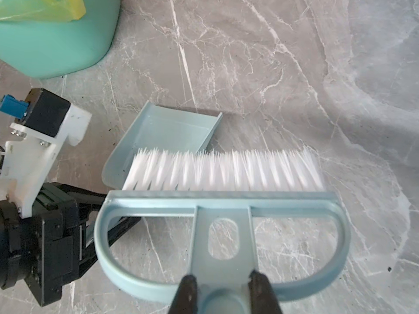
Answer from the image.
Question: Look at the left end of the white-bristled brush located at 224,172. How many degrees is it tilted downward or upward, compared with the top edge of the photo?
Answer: downward by 1 degree

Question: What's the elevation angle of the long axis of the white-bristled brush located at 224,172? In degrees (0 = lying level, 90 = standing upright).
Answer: 20 degrees

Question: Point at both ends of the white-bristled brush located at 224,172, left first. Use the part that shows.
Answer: 123,173 and 324,170

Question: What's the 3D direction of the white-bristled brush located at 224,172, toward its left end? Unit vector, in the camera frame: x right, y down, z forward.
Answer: [-1.00, 0.01, 0.02]

